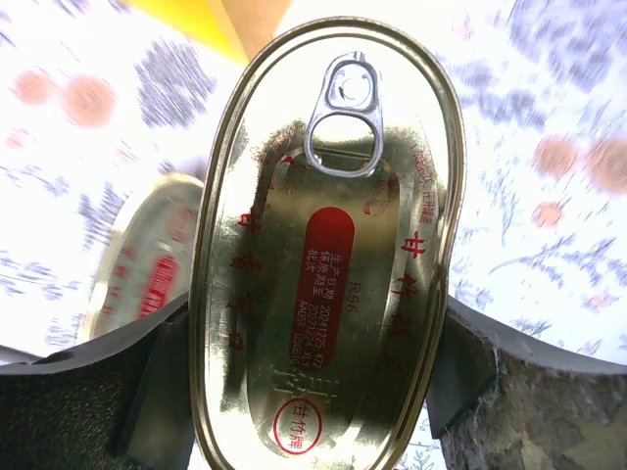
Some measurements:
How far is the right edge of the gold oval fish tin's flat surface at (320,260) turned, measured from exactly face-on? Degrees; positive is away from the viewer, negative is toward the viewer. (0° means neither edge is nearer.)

-2

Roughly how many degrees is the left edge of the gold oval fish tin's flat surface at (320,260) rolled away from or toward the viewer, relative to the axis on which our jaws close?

2 degrees away

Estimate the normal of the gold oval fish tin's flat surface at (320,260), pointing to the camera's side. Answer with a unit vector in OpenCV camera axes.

[-0.05, -0.01, -1.00]

